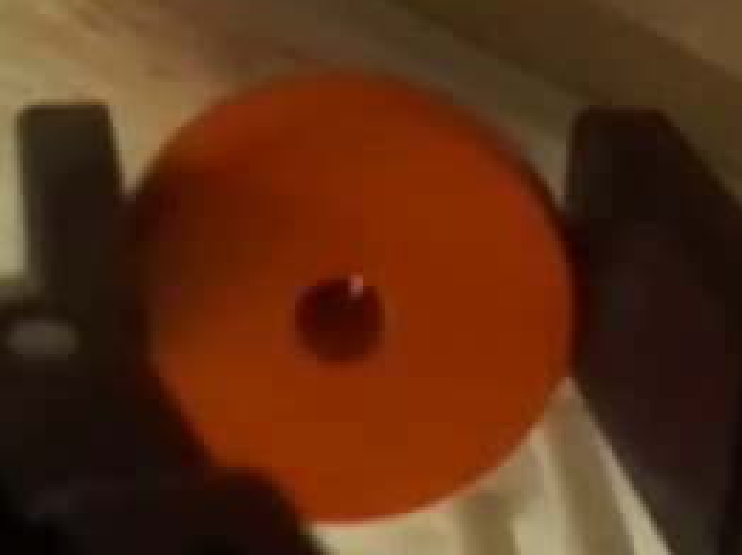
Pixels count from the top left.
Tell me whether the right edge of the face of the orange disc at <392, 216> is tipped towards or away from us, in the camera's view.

Away.

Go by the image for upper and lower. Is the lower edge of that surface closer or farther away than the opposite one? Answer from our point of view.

Farther away.

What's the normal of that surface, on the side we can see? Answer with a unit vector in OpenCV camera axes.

(0.18, 0.25, -0.95)

